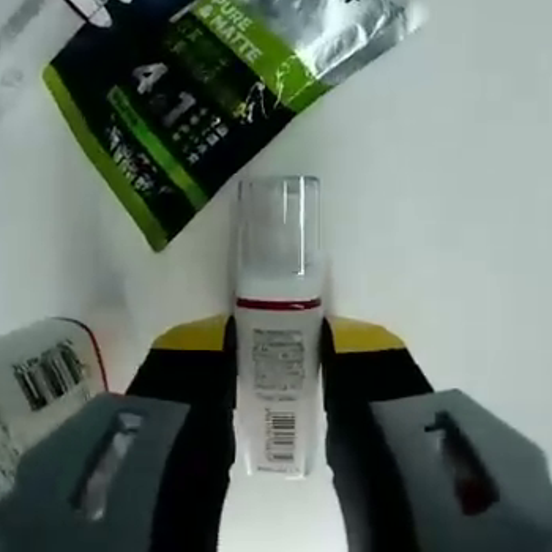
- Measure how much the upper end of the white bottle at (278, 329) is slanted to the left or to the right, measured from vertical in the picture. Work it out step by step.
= Ends: upper (280, 176); lower (277, 477)
Result: Right by 1°.
